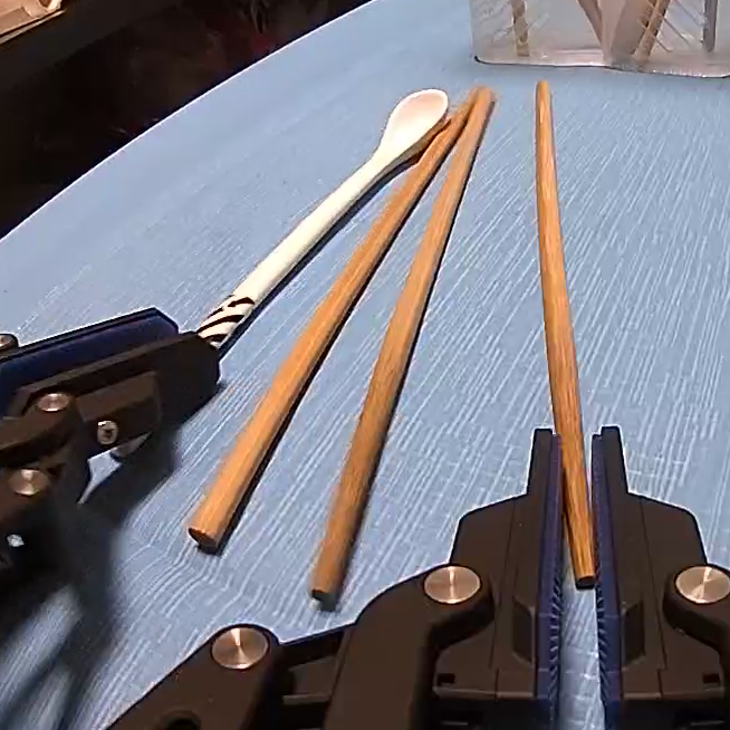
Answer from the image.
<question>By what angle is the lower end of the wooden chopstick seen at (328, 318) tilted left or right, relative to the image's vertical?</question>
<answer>Left by 31 degrees</answer>
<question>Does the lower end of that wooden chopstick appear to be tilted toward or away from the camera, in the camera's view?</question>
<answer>Toward the camera</answer>
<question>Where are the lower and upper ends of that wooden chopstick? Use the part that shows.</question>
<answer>(199, 547) and (475, 97)</answer>
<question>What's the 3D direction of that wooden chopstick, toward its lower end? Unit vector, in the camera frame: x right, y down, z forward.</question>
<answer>x=-0.35, y=0.67, z=-0.65</answer>
